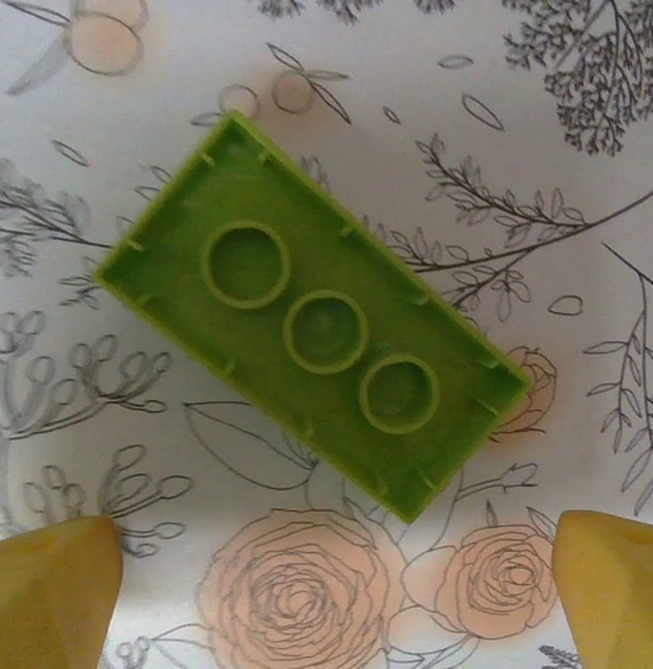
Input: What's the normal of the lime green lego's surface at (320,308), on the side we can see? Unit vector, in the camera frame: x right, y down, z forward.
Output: [0.15, 0.14, -0.98]
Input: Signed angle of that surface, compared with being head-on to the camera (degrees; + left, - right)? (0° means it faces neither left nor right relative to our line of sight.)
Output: -8
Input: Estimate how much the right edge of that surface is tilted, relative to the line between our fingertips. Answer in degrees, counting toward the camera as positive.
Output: -9
